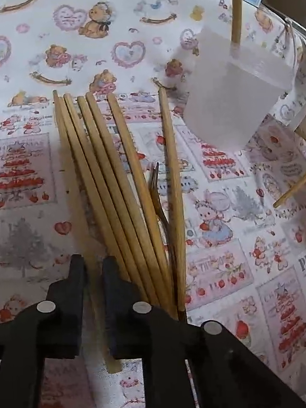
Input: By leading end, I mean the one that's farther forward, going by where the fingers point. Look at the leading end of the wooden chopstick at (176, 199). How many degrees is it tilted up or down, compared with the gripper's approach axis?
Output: Up by 42°.
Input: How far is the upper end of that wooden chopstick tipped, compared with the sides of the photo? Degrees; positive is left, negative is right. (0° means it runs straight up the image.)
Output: 4
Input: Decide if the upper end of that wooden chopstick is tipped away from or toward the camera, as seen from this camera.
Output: Away from the camera.
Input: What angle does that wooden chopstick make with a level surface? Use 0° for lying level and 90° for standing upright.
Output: 0°.
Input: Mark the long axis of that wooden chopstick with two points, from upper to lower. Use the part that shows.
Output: (160, 87) and (178, 312)
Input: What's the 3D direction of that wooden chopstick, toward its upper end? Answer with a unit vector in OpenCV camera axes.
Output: x=-0.01, y=-0.83, z=0.56
